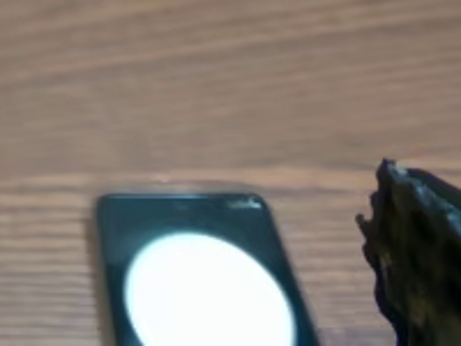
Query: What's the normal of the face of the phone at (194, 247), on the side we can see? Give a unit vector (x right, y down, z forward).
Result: x=0.21, y=-0.60, z=-0.77
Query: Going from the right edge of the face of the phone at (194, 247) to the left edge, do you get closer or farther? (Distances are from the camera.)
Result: Closer
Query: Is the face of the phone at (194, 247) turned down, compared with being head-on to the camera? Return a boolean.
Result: False
